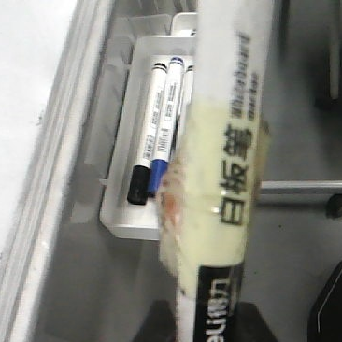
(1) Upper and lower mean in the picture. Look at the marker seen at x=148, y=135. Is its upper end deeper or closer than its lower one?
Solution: deeper
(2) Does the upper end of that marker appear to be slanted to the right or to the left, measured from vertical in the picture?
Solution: right
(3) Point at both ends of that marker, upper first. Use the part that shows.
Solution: x=161, y=63 and x=135, y=204
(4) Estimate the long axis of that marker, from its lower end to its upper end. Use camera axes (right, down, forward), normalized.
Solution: [0.14, -0.88, 0.46]
